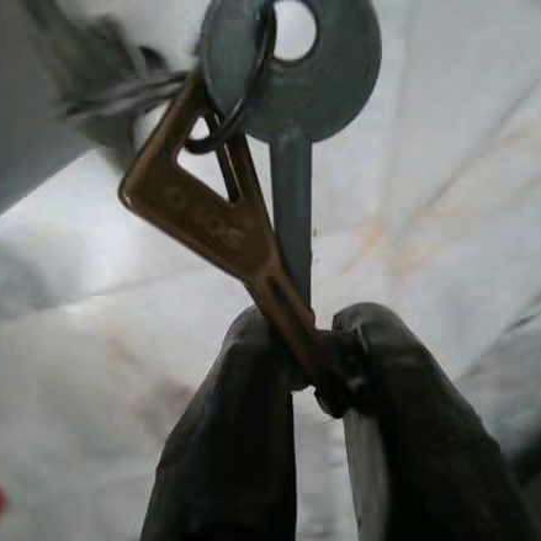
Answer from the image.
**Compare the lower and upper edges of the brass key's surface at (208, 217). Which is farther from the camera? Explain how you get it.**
Normal (right, down, forward): (0.62, -0.25, -0.75)
Result: The upper edge.

